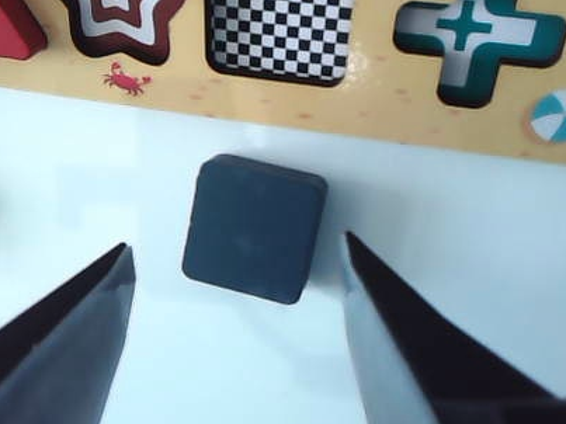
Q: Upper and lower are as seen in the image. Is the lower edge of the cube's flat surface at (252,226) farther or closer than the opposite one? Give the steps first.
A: Normal (right, down, forward): x=-0.18, y=0.27, z=-0.95
Result: farther
